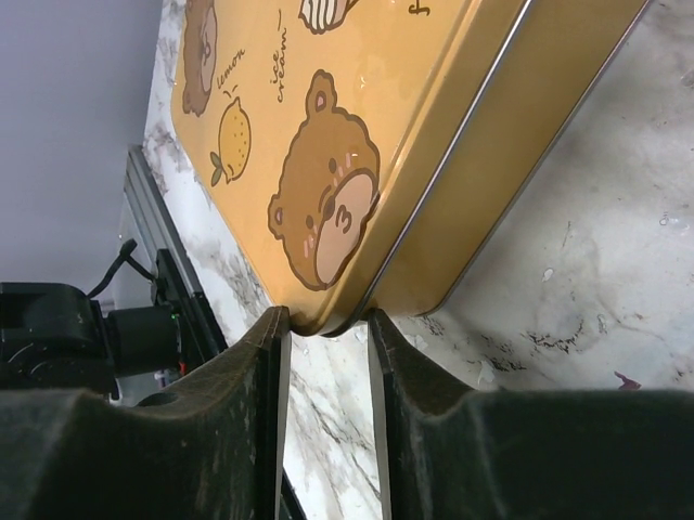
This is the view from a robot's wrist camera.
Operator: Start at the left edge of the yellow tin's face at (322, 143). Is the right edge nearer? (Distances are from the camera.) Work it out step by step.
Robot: Normal (right, down, forward): [-0.78, 0.04, -0.63]
Result: Yep.
